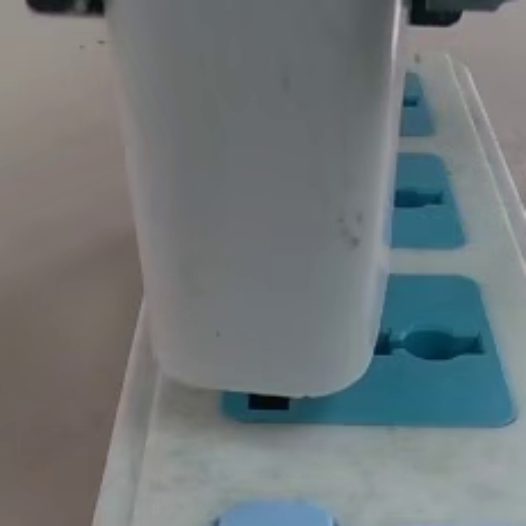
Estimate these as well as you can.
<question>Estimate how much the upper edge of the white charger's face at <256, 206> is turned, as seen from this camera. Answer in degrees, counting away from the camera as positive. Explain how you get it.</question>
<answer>Normal (right, down, forward): [-0.04, 0.51, -0.86]
Result: -28</answer>
